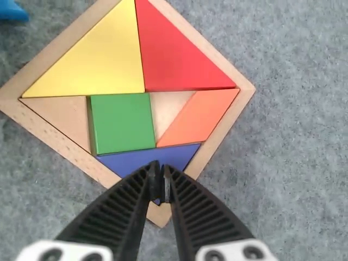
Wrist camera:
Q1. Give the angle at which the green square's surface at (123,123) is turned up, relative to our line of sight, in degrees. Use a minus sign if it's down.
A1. 9

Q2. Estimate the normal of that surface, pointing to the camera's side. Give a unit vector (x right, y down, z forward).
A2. [0.31, -0.13, -0.94]

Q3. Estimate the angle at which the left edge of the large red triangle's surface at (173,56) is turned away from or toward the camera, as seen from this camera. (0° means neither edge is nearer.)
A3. 19 degrees toward

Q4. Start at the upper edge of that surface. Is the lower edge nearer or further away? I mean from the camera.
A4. Nearer

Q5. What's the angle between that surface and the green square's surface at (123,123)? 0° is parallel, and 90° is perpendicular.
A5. 1 degree

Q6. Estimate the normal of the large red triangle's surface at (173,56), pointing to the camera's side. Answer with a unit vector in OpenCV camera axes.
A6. [0.29, -0.14, -0.95]

